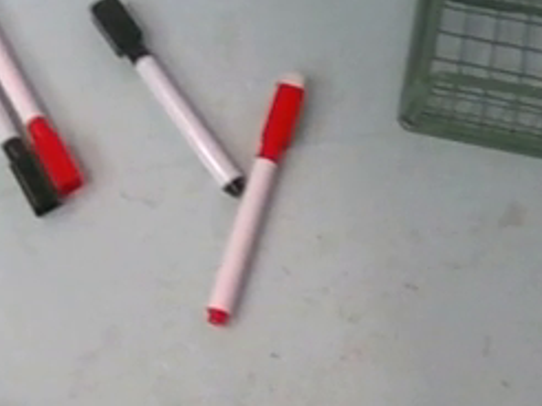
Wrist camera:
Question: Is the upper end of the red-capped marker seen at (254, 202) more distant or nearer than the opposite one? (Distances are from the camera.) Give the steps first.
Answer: Ends: upper (296, 74); lower (214, 325)
Axis, lower to upper (right, down, forward): [0.29, -0.91, 0.31]
Result: More distant

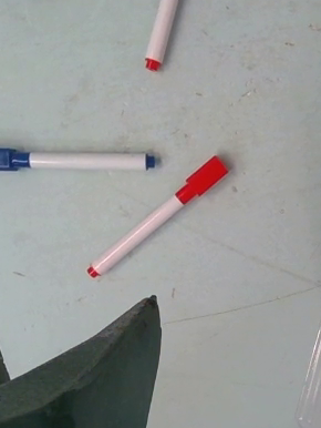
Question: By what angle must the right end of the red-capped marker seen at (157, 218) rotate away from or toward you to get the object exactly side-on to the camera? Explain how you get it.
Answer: Ends: right (223, 162); left (90, 275)
Axis, left to right (right, down, forward): [0.75, -0.64, -0.17]
Result: Turn it away from me by 11 deg

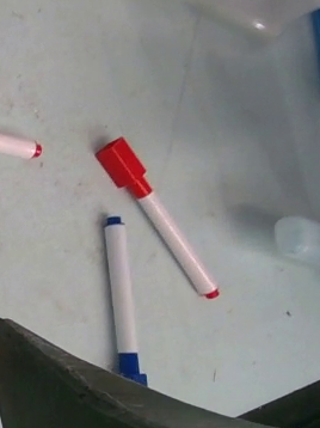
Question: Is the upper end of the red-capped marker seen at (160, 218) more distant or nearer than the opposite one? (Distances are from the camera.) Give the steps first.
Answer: Ends: upper (109, 144); lower (214, 298)
Axis, lower to upper (right, down, forward): [-0.49, -0.80, -0.36]
Result: Nearer

